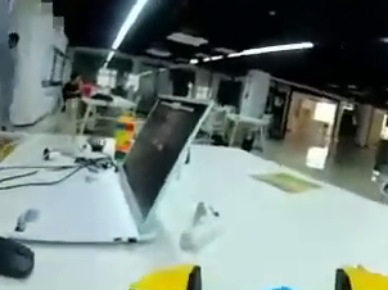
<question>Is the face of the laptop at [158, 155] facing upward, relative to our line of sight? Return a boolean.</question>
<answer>true</answer>
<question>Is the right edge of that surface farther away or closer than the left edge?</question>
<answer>closer</answer>
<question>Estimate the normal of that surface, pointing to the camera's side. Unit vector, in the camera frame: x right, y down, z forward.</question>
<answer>(-0.80, -0.46, -0.39)</answer>
